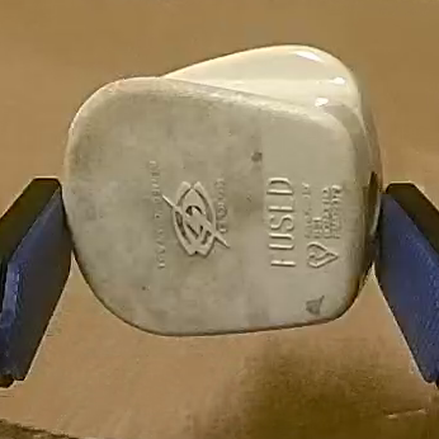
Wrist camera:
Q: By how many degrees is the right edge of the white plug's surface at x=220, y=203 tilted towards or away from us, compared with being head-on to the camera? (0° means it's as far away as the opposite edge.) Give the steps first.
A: Normal (right, down, forward): (-0.21, 0.30, -0.93)
Result: Towards us by 12°
